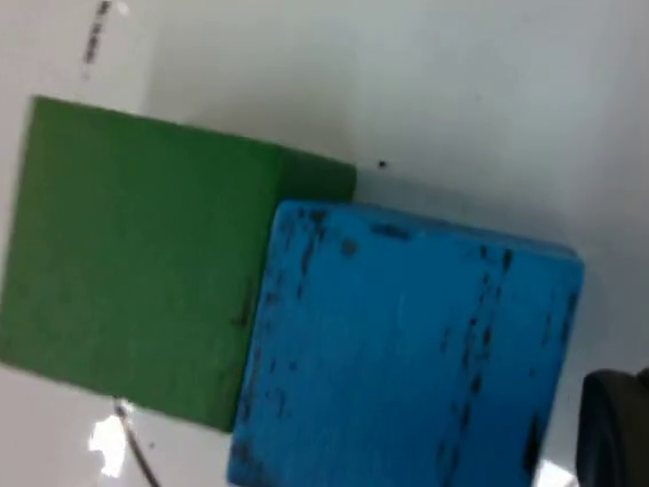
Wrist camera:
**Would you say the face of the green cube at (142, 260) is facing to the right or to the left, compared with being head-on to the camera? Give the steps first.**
Normal (right, down, forward): (-0.29, 0.03, -0.96)
Result: left

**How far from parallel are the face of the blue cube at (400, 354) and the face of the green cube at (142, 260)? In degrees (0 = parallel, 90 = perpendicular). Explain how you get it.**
Normal (right, down, forward): (-0.27, 0.00, -0.96)
Other normal: (-0.29, 0.03, -0.96)
Result: 2 degrees

